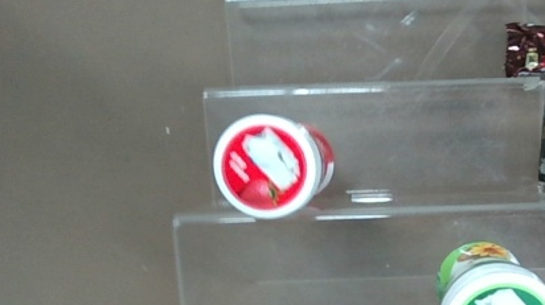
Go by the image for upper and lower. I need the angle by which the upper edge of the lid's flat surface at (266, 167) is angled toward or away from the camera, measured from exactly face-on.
Toward by 3 deg.
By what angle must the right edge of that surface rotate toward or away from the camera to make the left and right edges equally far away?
Turn it away from the camera by 14 deg.
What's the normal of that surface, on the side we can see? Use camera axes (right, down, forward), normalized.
[-0.22, 0.03, -0.97]
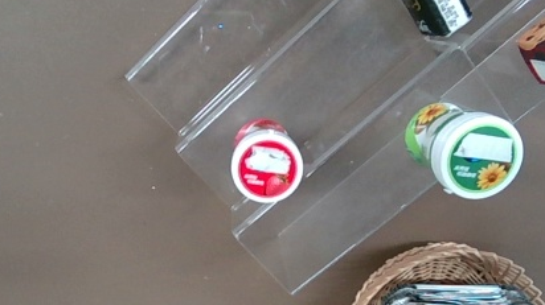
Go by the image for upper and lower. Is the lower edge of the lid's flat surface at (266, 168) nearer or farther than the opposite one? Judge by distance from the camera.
Farther.
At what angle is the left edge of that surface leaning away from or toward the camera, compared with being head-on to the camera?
Toward by 5 deg.
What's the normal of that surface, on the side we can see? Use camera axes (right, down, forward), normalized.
[0.10, 0.22, -0.97]
